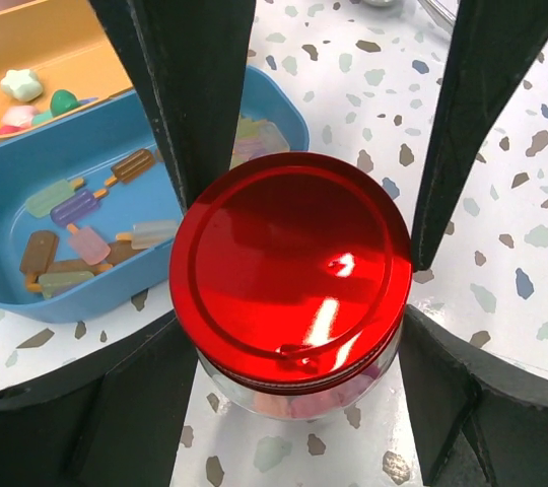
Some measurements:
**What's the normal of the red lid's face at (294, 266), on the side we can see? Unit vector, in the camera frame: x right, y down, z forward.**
(-0.09, -0.40, -0.91)

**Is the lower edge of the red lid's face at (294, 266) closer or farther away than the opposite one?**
Closer.

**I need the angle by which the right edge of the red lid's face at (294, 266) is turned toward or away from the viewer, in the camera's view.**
3° toward.

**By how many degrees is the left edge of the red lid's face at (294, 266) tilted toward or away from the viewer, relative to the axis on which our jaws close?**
0°.

